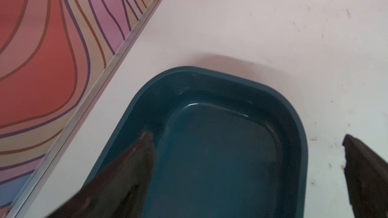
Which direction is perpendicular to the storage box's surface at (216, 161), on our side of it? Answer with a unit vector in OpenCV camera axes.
[-0.29, -0.29, -0.91]
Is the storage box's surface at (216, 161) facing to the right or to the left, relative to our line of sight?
To the left
